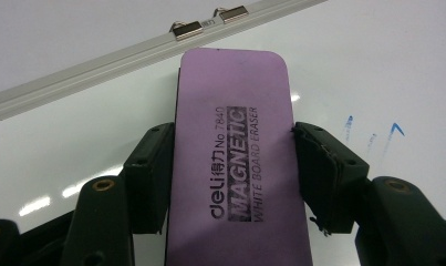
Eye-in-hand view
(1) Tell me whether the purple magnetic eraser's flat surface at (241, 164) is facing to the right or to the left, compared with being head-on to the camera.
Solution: To the right.
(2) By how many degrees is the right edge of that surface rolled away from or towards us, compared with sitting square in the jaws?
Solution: Away from us by 4°.
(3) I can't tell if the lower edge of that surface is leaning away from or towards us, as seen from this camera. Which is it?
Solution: Towards us.
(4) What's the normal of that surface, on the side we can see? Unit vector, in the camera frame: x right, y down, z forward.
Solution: [0.11, -0.39, -0.92]
